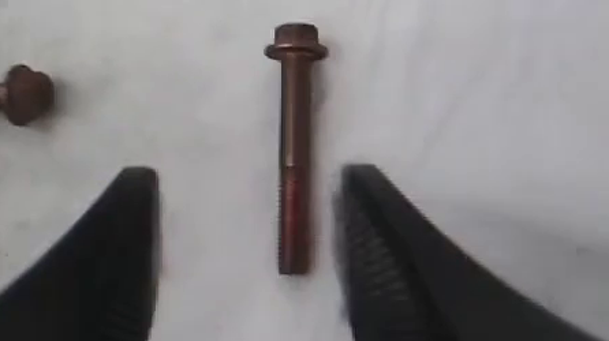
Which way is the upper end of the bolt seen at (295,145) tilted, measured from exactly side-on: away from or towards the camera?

away from the camera

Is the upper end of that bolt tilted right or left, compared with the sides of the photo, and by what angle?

1 deg right

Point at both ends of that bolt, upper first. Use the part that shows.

(298,23) and (293,275)

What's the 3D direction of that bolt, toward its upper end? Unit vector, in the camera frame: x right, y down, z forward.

[0.03, -0.99, 0.10]

